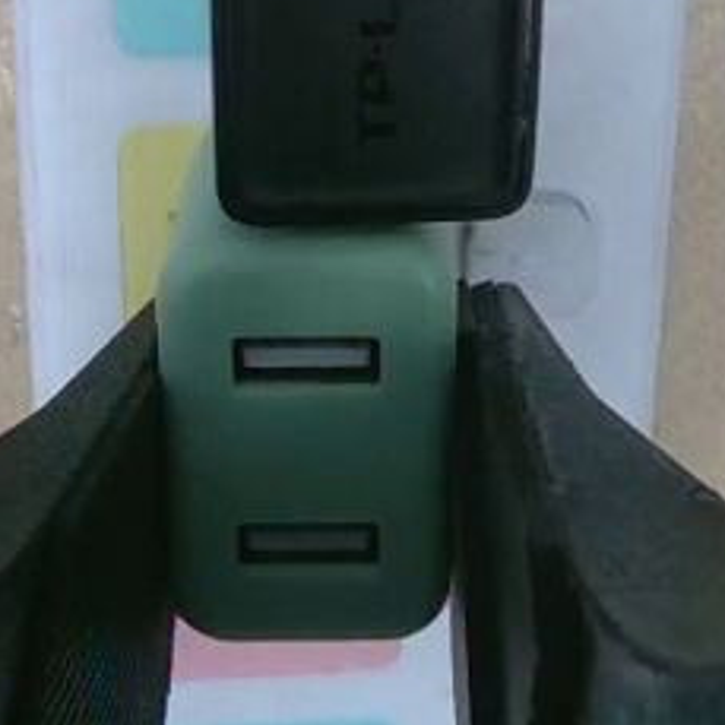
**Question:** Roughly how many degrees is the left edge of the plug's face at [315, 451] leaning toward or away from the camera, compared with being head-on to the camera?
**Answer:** 0 degrees

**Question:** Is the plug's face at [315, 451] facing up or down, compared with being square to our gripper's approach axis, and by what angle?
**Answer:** Up by 36 degrees

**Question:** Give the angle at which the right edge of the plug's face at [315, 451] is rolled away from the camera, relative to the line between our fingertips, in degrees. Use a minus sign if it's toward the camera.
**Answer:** 4

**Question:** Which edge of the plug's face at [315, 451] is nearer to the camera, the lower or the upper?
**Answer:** Upper

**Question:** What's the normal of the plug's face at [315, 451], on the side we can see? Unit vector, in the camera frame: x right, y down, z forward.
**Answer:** (0.04, 0.41, -0.91)

